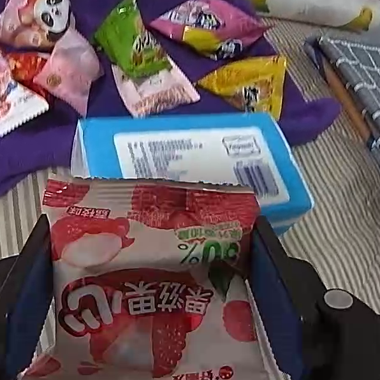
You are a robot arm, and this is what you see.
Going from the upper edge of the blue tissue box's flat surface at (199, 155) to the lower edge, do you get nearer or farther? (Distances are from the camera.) nearer
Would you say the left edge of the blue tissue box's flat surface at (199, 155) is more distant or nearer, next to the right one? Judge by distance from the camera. nearer
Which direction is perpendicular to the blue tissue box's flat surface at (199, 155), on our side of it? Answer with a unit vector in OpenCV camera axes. [0.35, -0.47, -0.81]
